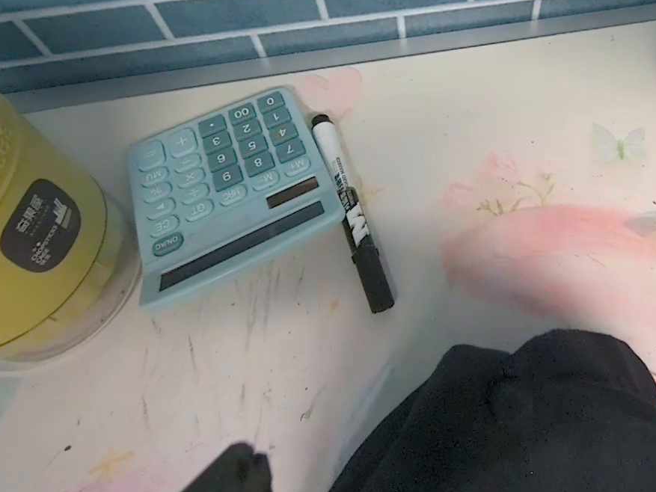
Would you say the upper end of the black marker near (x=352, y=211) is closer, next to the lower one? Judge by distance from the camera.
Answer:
no
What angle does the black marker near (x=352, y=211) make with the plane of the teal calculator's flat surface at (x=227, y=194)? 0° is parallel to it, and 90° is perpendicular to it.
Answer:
10 degrees
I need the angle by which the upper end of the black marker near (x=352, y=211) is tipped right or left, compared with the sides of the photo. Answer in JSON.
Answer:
{"direction": "left", "degrees": 18}
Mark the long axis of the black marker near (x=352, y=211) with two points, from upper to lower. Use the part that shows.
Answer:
(x=320, y=113) and (x=383, y=311)
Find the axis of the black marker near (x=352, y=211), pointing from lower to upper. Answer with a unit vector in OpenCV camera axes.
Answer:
(-0.27, -0.87, 0.41)
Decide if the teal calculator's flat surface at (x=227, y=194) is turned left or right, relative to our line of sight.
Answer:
left
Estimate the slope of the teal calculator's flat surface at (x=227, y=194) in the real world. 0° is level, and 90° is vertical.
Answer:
8 degrees
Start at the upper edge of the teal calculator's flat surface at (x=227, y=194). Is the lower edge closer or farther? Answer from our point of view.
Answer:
closer
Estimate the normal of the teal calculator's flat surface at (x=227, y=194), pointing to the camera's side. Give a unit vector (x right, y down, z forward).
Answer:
(-0.24, -0.52, -0.82)
